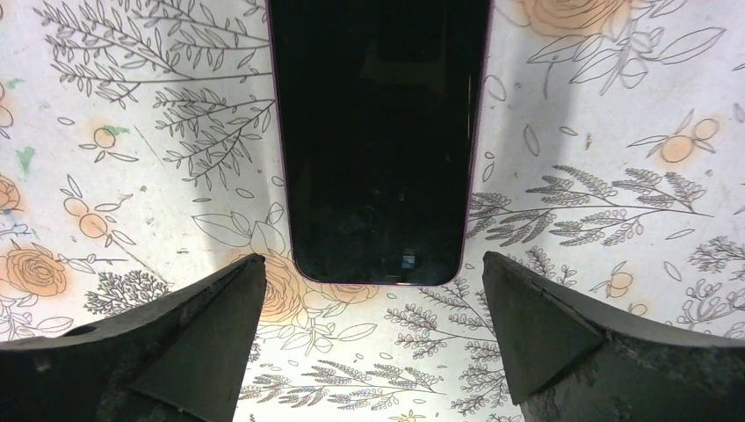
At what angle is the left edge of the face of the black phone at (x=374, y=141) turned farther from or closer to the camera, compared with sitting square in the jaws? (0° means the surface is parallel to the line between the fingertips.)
2 degrees farther from the camera
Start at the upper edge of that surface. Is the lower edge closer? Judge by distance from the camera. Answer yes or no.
No
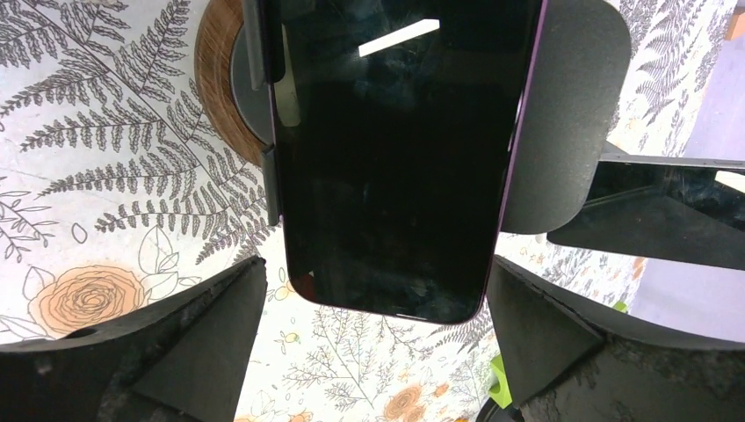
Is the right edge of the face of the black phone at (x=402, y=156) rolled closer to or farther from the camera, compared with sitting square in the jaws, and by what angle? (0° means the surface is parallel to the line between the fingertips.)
10 degrees closer to the camera
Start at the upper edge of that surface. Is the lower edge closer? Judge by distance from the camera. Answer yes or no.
No
